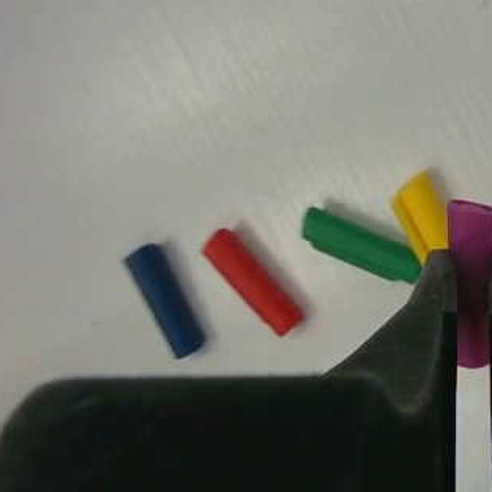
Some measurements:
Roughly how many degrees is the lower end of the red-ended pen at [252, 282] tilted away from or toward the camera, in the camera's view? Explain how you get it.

Ends: lower [293, 326]; upper [211, 236]
Axis, upper to lower (right, down, forward): (0.65, 0.75, -0.11)
Result: Toward by 4°

